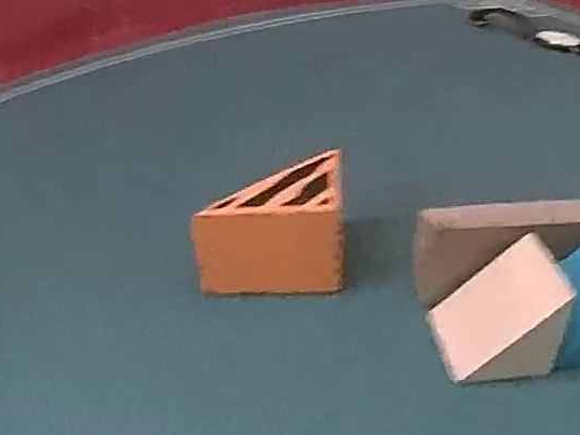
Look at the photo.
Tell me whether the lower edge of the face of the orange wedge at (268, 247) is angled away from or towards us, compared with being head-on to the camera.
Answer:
away from us
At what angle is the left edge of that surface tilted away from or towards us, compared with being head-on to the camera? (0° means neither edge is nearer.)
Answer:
away from us by 6 degrees
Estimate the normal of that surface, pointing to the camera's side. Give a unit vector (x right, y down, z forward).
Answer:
(-0.06, 0.50, -0.86)
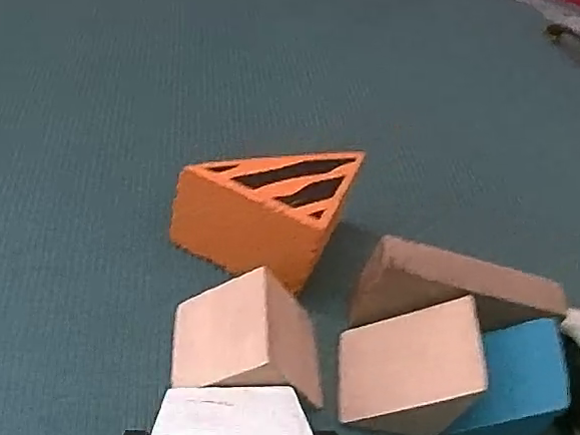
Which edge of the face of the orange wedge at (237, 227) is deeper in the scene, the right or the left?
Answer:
the left edge
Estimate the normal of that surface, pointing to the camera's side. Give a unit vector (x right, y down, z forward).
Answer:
(-0.37, 0.52, -0.77)
